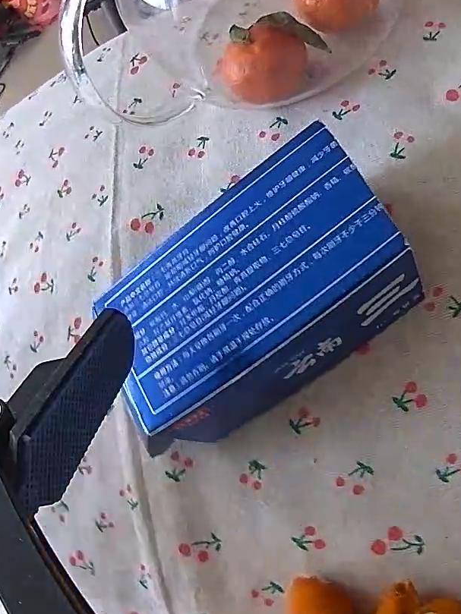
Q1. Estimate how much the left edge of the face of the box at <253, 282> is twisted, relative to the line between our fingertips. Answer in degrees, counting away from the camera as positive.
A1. 16

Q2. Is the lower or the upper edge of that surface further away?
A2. Upper.

